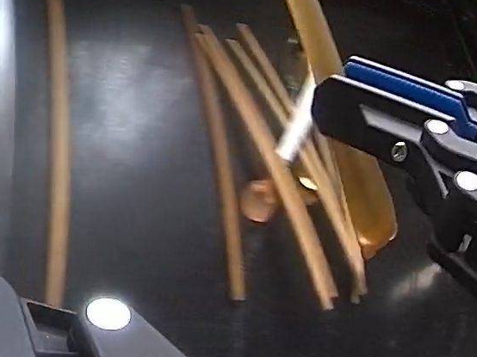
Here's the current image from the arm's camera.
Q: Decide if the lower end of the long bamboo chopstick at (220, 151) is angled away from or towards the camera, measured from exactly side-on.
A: towards
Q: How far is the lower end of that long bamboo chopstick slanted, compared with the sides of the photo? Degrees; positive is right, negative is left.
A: 10
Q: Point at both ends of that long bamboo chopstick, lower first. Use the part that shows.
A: (237, 301) and (184, 4)
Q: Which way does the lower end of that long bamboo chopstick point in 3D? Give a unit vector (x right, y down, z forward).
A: (0.21, 0.93, -0.30)
